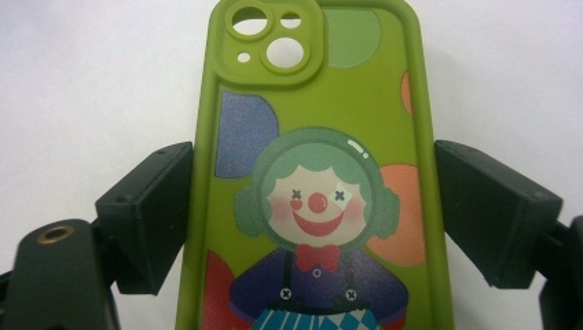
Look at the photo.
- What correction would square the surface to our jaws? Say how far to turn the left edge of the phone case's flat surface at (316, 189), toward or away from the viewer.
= turn it toward the viewer by 2°
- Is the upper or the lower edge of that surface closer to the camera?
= lower
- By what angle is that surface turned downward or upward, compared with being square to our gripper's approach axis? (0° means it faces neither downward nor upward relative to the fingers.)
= up by 31°
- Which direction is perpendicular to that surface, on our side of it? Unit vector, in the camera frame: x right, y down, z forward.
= [-0.03, -0.23, -0.97]
